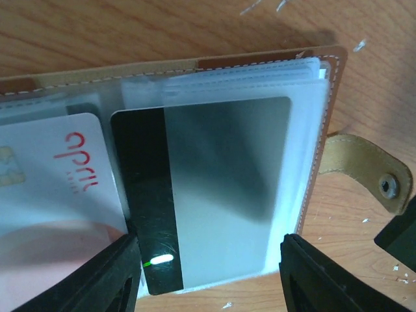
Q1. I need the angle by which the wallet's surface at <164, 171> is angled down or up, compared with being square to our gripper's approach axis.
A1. 5° down

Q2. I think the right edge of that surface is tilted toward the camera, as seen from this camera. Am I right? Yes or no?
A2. No

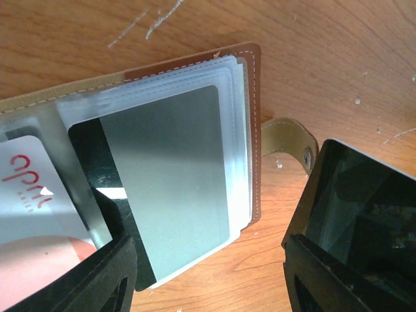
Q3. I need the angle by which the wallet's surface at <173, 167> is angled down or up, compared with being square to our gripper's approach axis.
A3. 1° down

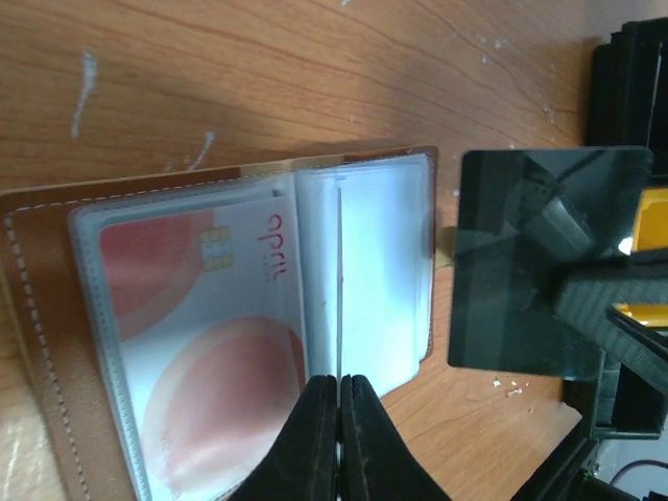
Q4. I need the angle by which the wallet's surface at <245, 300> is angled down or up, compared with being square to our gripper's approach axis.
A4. 14° up

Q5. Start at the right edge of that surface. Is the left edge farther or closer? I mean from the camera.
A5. Closer

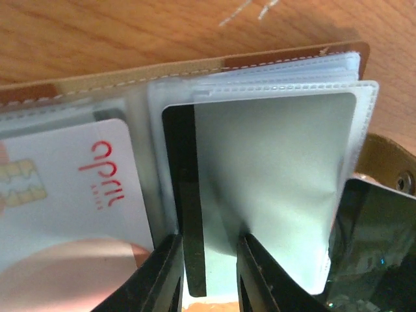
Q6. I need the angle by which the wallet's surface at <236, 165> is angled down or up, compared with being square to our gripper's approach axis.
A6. 1° down

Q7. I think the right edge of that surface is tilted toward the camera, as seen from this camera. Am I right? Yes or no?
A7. No

